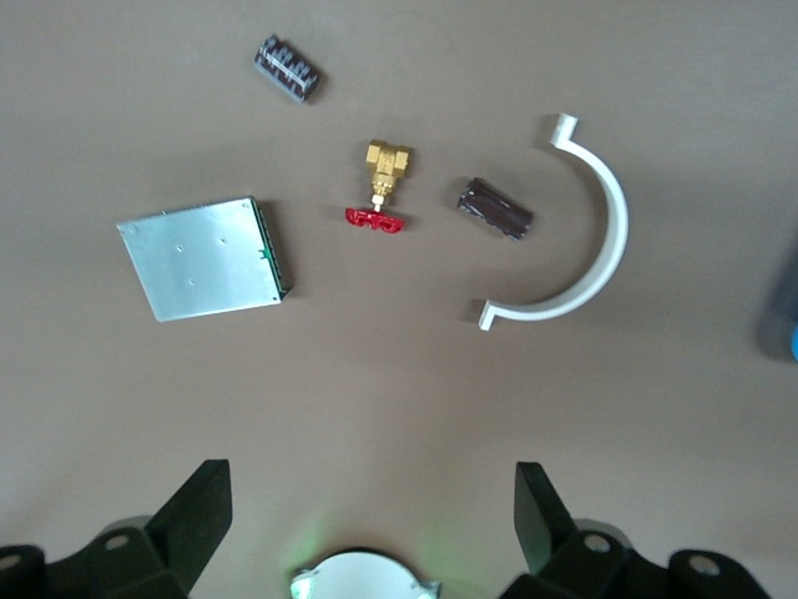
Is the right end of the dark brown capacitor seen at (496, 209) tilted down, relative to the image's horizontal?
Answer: Yes
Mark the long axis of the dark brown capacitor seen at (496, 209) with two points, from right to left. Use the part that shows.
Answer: (529, 230) and (463, 189)
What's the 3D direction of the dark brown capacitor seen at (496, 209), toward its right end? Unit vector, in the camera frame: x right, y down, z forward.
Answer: [0.85, 0.53, 0.03]
